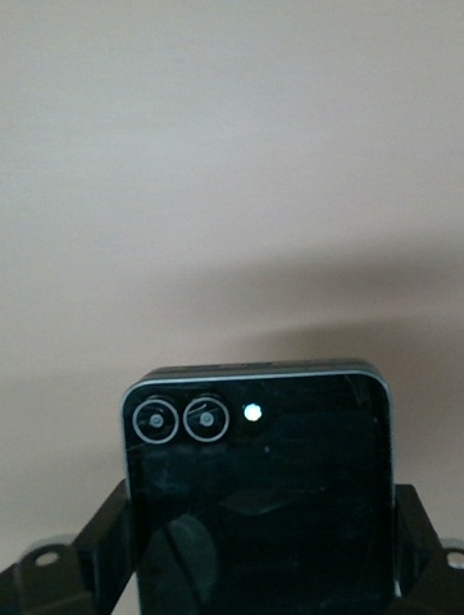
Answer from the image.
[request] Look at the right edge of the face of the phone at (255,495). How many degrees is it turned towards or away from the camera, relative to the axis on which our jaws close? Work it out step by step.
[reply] Normal (right, down, forward): x=-0.12, y=0.04, z=-0.99
Line between the fingertips: x=0.99, y=-0.02, z=-0.14
Result: Away by 1 degree.
